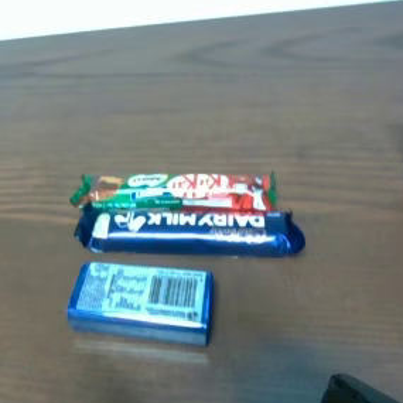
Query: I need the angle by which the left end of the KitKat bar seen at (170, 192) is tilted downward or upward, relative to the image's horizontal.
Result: 1 degree upward
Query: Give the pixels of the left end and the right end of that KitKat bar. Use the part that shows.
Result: (71, 190) and (275, 194)
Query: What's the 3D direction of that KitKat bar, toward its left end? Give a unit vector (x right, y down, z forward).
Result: (-1.00, -0.03, 0.06)
